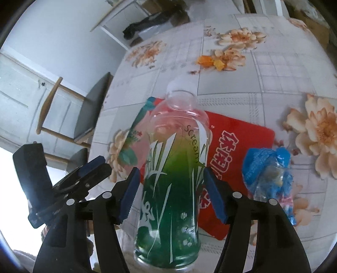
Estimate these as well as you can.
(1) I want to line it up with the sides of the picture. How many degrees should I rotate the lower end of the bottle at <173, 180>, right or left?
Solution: Turn it right by 7°
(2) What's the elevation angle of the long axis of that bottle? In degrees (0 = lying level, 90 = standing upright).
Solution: 1°
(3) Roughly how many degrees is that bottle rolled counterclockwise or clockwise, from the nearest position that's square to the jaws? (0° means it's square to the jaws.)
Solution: Clockwise by 8°
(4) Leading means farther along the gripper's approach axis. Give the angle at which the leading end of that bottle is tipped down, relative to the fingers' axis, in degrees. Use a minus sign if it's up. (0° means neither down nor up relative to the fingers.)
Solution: -57
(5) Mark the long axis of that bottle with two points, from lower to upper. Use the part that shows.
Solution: <161, 268> and <183, 90>
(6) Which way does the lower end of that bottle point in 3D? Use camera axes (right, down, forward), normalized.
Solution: x=-0.13, y=0.94, z=-0.31
